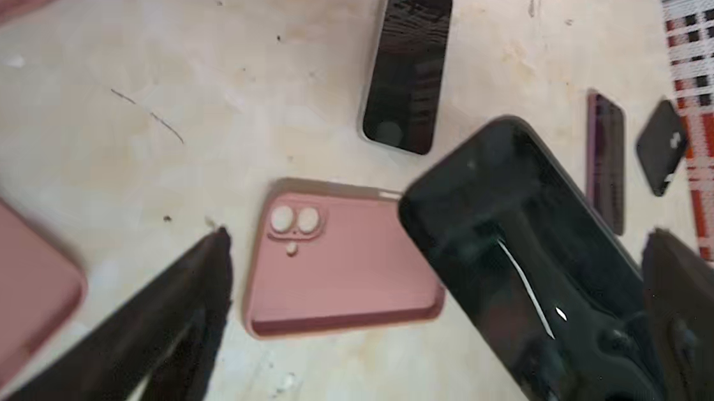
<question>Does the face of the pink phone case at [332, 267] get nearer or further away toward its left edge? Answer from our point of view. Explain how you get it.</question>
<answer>Normal (right, down, forward): (0.50, 0.04, -0.86)
Result: nearer</answer>
